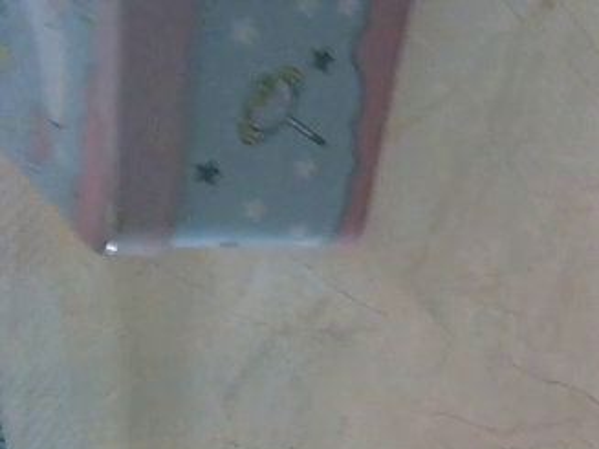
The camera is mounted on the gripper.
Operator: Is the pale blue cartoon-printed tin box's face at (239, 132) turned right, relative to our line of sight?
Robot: Yes.
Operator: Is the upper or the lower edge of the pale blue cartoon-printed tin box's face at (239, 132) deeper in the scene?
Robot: Lower.
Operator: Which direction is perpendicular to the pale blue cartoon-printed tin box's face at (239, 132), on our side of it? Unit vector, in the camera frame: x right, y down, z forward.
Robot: [0.51, 0.39, -0.77]
